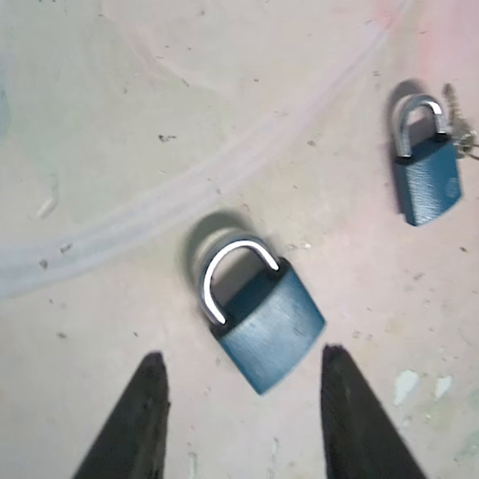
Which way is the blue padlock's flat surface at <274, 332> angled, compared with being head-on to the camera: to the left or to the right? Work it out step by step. Normal (right, down, forward): x=0.39, y=0.38, z=-0.84
Result: right
